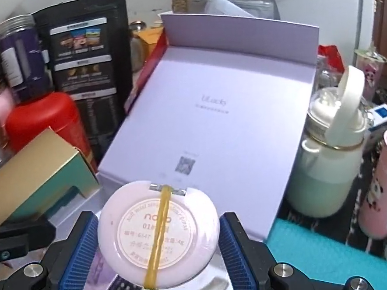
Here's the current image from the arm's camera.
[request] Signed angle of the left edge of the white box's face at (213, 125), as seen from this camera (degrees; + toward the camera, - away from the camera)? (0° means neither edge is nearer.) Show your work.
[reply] Normal (right, down, forward): (-0.27, -0.44, -0.86)
Result: -14
